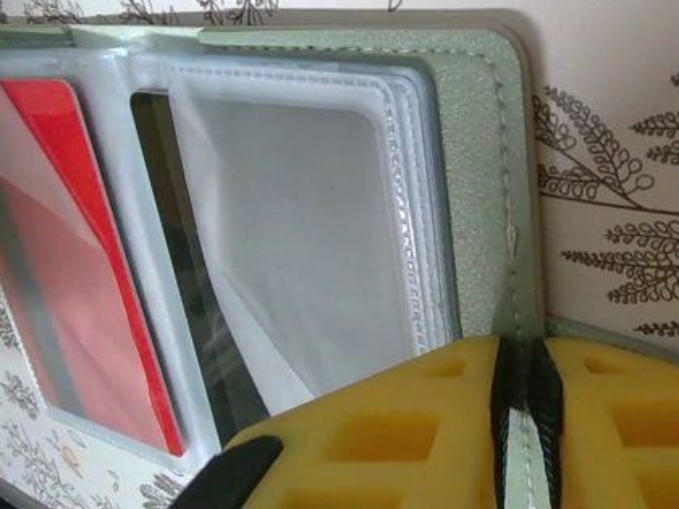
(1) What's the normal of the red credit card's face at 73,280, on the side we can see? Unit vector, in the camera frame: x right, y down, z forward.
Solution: x=-0.64, y=0.45, z=-0.63
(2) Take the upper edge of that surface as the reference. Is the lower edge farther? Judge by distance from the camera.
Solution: Yep.
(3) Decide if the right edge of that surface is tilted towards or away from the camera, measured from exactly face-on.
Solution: Towards the camera.
